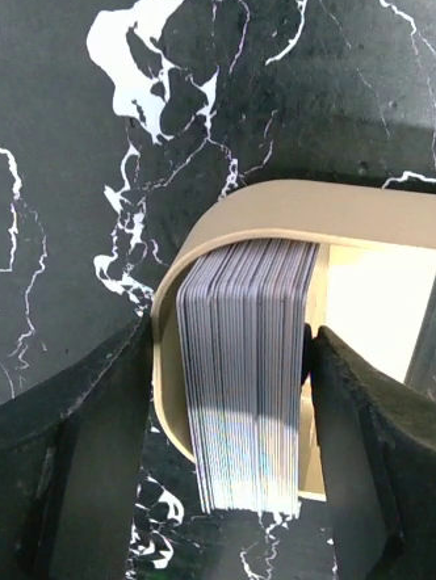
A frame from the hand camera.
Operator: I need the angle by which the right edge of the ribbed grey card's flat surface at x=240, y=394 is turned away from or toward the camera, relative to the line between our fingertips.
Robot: 10 degrees toward.
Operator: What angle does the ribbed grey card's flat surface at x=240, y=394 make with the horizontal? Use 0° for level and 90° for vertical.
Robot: 3 degrees.
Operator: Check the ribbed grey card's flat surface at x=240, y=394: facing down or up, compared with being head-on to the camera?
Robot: Down.
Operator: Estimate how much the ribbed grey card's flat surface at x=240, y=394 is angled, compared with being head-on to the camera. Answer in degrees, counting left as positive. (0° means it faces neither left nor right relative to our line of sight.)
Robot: 14
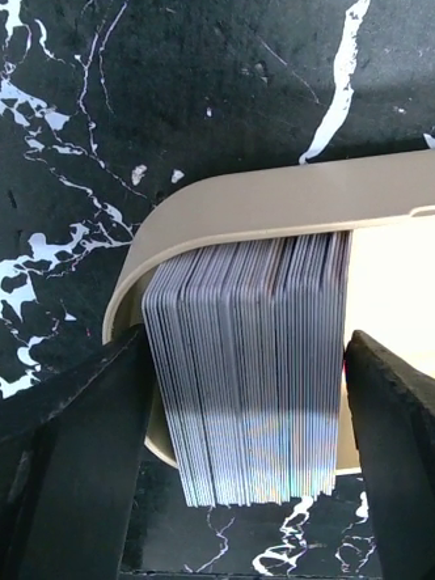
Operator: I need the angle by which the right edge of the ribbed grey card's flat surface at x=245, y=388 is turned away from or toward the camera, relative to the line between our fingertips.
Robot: 0 degrees.
